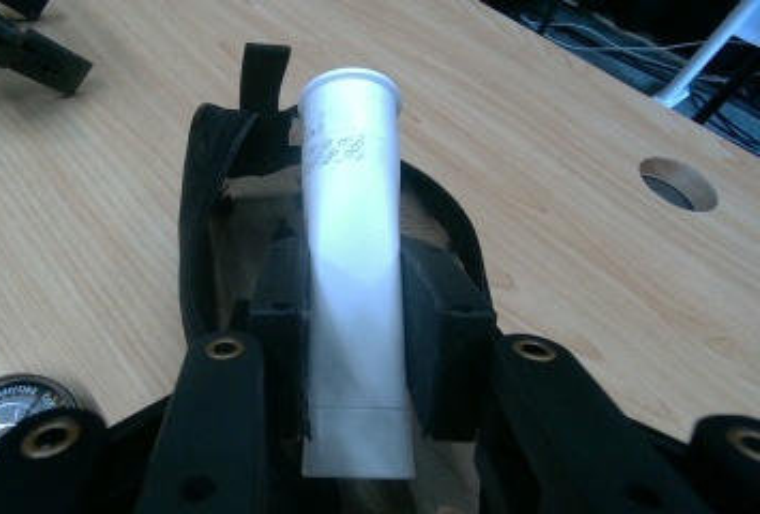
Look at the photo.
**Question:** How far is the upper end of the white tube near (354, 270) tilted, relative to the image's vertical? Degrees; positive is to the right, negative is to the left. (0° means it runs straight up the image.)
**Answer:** -1

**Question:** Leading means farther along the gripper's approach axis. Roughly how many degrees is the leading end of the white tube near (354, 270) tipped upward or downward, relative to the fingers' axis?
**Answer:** upward by 55°

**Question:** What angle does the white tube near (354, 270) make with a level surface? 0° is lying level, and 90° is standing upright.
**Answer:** 19°

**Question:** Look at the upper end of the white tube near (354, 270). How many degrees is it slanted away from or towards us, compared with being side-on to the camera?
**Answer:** away from us by 18°

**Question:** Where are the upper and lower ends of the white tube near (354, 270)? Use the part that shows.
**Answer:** (350, 68) and (358, 477)

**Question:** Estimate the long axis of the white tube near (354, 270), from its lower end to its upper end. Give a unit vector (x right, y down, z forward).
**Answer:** x=-0.03, y=-0.96, z=0.29

